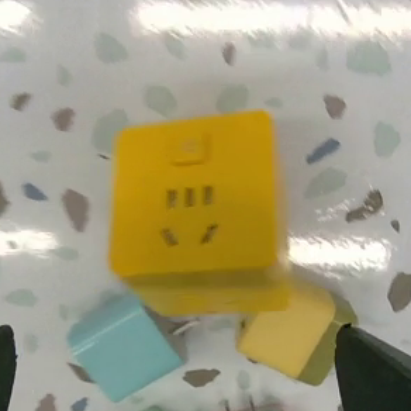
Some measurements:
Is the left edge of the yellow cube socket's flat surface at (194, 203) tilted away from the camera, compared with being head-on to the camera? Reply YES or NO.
YES
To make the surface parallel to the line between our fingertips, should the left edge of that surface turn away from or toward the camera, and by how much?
Turn it toward the camera by 14°.
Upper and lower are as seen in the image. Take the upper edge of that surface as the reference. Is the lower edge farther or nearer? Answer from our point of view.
Nearer.
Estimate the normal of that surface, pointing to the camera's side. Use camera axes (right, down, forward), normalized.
(-0.21, -0.39, -0.90)
